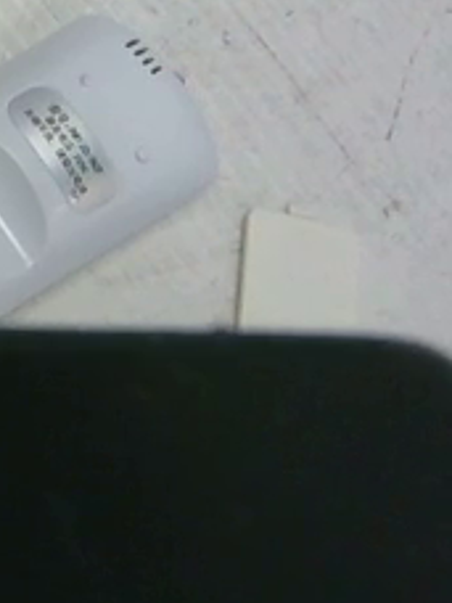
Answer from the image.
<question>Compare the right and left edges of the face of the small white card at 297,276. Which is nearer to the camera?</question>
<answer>left</answer>
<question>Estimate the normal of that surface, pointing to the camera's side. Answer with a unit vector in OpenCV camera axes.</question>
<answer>[0.45, -0.08, -0.89]</answer>
